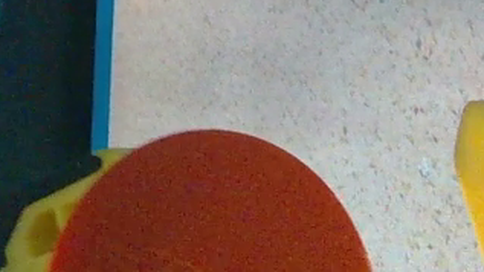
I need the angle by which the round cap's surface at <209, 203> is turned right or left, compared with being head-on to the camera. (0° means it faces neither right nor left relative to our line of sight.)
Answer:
0°.
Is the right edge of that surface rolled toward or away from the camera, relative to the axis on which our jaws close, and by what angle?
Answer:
0°.
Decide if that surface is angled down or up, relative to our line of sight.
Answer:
Up.
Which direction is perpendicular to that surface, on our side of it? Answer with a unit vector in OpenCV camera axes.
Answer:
x=0.04, y=-0.35, z=-0.93
